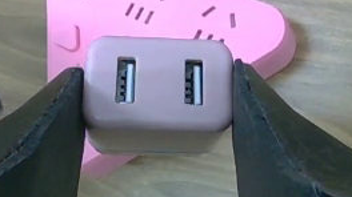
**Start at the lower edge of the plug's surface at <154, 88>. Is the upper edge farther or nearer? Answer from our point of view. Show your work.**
Normal (right, down, forward): (0.05, -0.15, -0.99)
Result: farther

